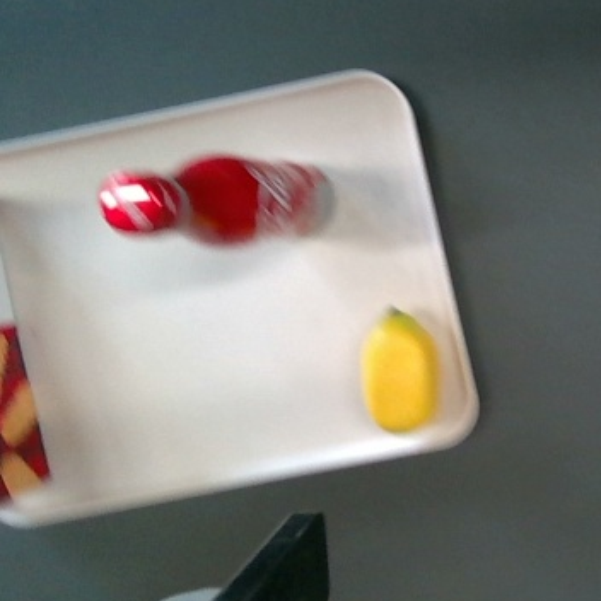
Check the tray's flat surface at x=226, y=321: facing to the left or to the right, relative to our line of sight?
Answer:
To the left.
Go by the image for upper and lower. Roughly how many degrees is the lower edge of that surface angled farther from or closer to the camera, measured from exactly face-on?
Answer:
11° farther from the camera.
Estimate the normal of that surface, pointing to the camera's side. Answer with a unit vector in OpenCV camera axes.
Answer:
(-0.35, 0.15, -0.92)
